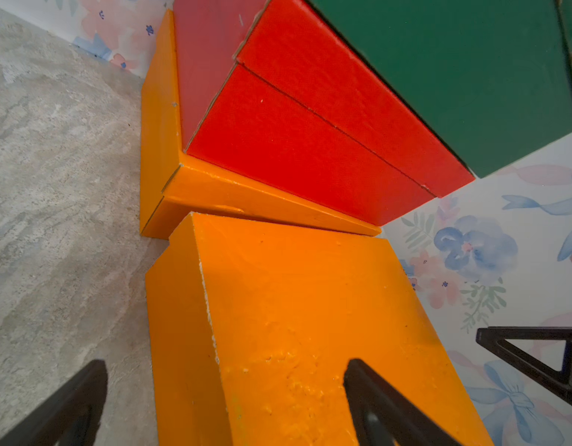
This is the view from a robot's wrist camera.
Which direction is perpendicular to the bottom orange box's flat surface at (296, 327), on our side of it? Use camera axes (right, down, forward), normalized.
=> [0.69, -0.47, -0.56]
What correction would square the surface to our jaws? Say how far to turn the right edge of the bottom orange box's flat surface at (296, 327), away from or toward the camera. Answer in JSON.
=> {"turn": "toward", "degrees": 33}
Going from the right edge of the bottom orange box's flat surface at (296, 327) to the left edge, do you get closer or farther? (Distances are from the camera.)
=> Closer
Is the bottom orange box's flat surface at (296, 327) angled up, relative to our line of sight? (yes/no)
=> Yes
